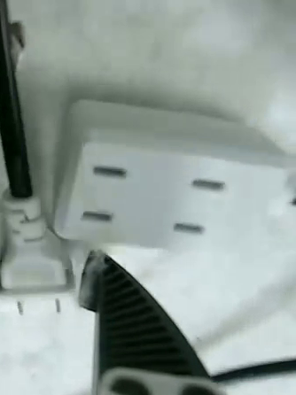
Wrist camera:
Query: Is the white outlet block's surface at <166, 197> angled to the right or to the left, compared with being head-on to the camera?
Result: Right.
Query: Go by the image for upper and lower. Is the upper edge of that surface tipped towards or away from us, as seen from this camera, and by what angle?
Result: Towards by 31 deg.
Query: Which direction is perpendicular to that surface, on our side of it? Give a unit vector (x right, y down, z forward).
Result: (0.20, 0.50, -0.84)
